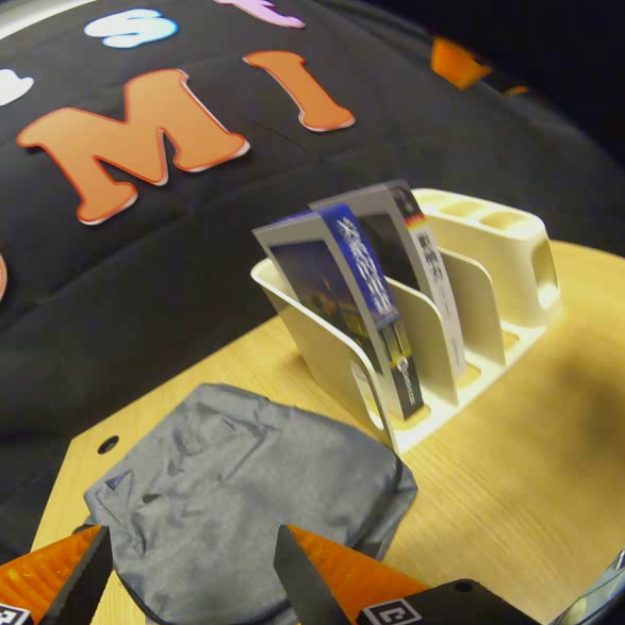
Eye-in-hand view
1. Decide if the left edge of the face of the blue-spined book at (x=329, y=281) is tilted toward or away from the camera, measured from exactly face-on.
Away.
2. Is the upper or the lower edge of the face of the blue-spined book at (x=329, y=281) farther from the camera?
Lower.
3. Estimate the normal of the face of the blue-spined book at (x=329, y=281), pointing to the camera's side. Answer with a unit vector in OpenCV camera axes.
[-0.80, 0.47, -0.38]
